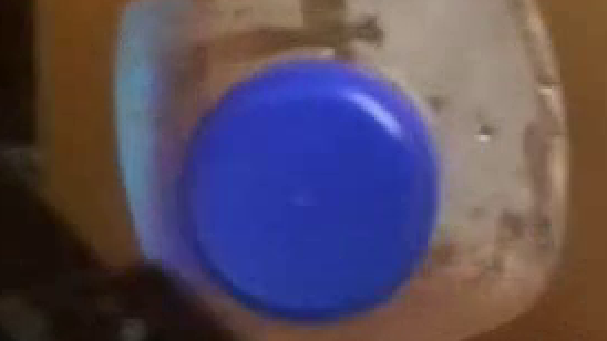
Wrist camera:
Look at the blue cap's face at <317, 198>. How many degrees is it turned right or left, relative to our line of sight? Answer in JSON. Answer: {"direction": "left", "degrees": 1}
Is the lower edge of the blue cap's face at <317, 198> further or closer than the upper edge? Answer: further
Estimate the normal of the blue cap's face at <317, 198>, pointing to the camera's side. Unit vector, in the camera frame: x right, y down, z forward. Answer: [-0.03, 0.20, -0.98]
